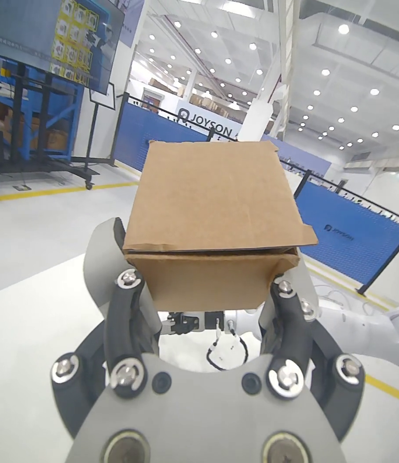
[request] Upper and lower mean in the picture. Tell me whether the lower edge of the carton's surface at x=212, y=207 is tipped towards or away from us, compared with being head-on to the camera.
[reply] towards us
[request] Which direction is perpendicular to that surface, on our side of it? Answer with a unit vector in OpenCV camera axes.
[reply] x=0.02, y=-0.58, z=-0.82
